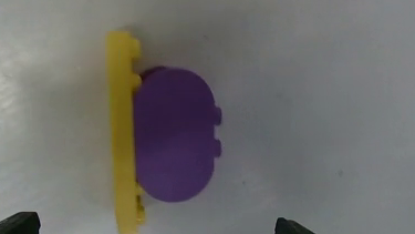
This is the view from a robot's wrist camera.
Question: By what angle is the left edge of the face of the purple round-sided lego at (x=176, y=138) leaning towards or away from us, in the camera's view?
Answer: Towards by 11 degrees

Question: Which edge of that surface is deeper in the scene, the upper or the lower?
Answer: Lower

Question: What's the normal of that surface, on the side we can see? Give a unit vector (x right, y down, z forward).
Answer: (0.25, 0.15, -0.96)

